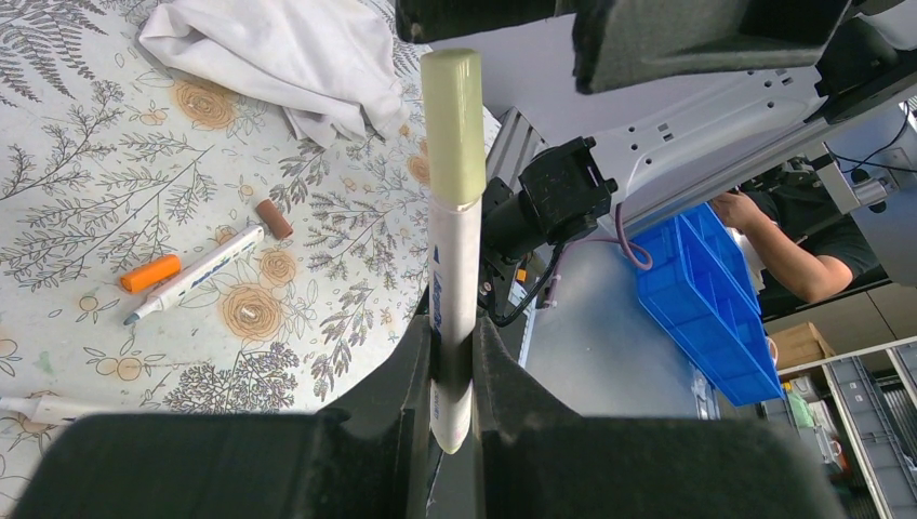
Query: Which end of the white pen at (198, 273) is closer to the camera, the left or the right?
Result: left
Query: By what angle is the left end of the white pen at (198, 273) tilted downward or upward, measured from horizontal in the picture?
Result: 35° down
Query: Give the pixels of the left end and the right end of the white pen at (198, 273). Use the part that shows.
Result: (124, 324) and (263, 227)
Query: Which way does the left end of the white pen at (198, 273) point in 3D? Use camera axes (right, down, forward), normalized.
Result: (-0.39, 0.54, -0.75)
